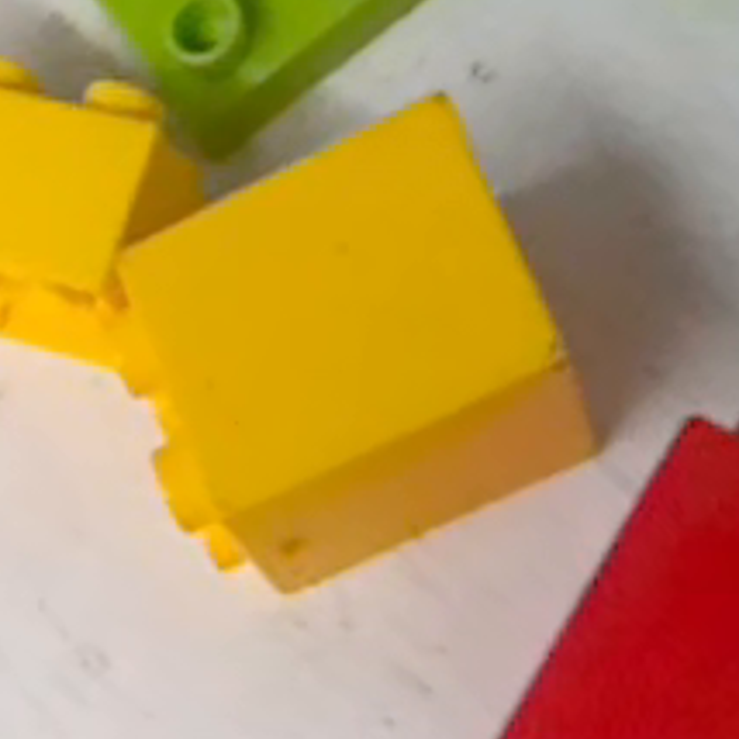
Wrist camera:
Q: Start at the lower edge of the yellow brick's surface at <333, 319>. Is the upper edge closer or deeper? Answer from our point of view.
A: deeper
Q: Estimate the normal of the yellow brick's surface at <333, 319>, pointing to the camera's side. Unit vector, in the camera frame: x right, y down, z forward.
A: x=-0.18, y=-0.30, z=-0.94
